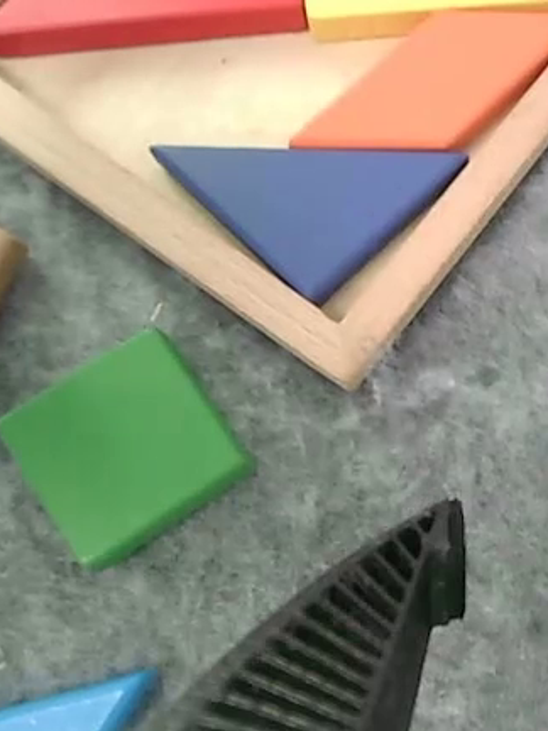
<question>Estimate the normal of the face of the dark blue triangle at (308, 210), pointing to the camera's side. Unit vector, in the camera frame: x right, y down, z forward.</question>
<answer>(-0.21, -0.25, -0.94)</answer>
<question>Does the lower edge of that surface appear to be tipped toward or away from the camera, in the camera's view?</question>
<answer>toward</answer>
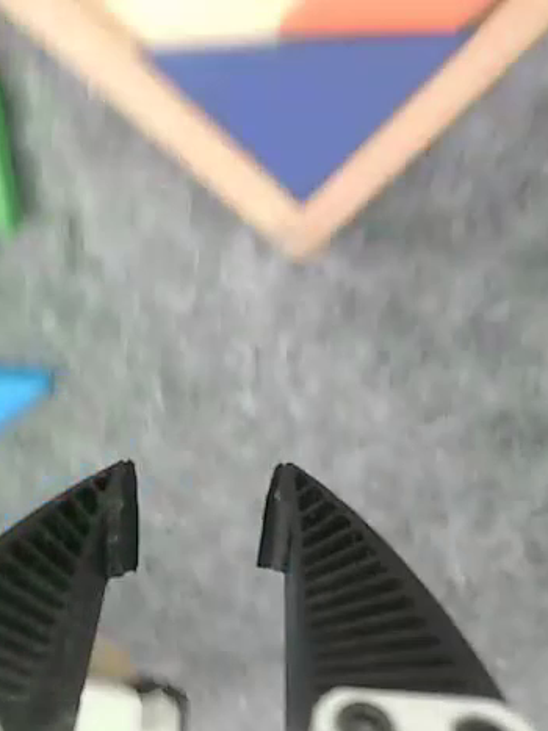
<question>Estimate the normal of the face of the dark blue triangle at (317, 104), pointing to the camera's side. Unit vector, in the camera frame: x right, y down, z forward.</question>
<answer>(0.09, 0.45, -0.89)</answer>
